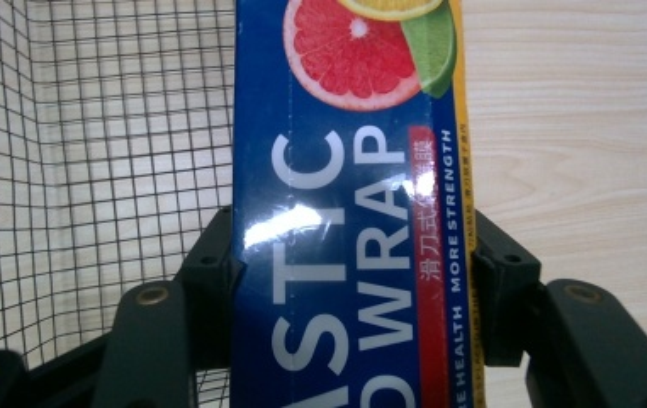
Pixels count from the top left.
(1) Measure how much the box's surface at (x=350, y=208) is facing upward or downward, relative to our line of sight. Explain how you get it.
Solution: Normal (right, down, forward): (0.06, -0.15, -0.99)
Result: Up by 8 degrees
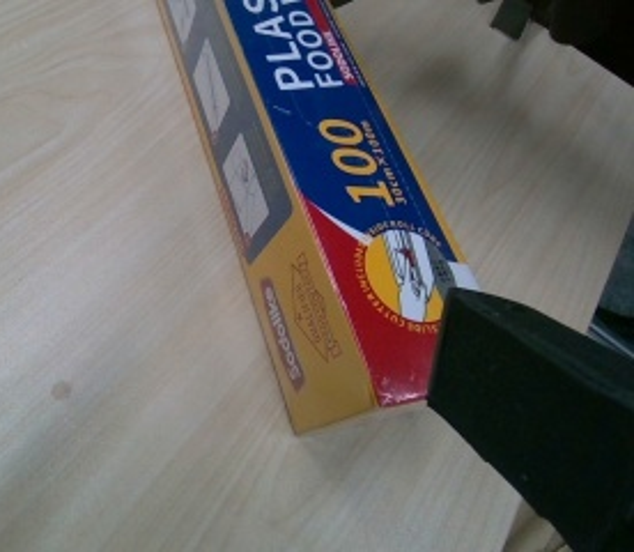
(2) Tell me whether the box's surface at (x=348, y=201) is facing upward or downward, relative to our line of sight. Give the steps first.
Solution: Normal (right, down, forward): (0.40, -0.43, -0.81)
Result: Up
